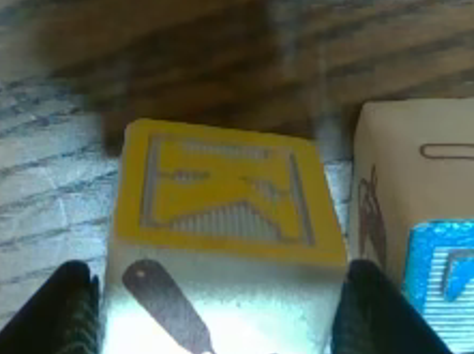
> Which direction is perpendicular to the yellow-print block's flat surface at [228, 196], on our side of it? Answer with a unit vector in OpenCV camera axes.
[0.14, -0.77, -0.62]
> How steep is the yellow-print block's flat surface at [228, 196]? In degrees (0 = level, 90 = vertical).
85°
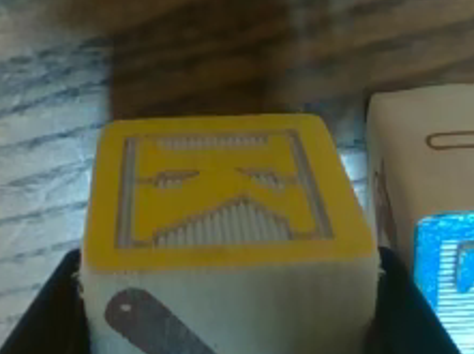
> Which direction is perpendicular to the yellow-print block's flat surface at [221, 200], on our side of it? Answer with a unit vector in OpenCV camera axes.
[-0.01, -0.80, -0.61]
